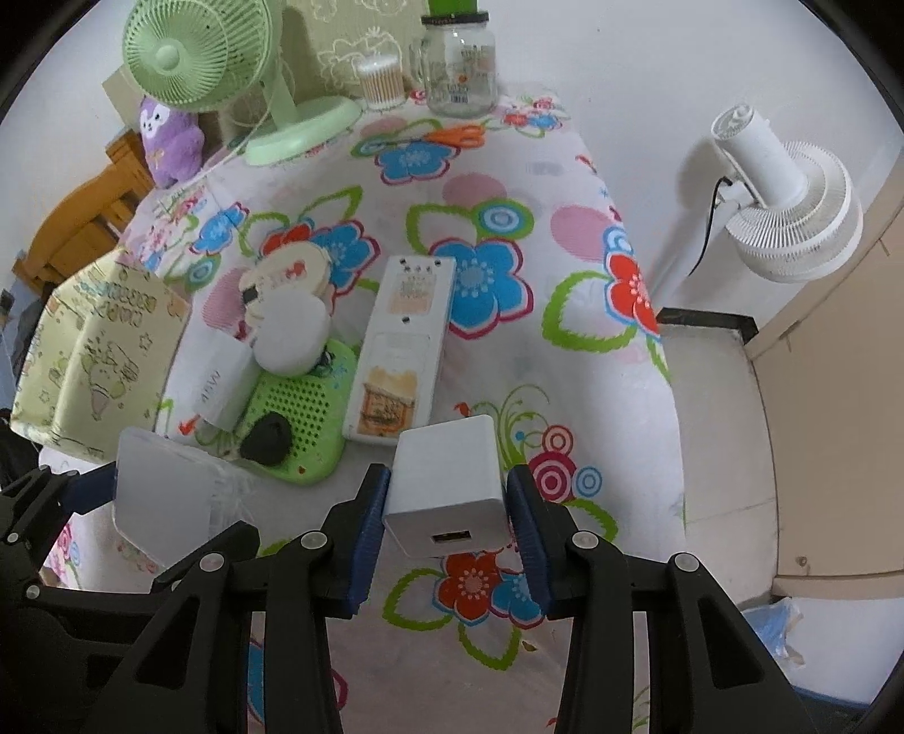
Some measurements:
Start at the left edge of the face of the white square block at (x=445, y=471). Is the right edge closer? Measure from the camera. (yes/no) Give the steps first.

Normal (right, down, forward): (-0.13, -0.90, -0.42)
Result: yes

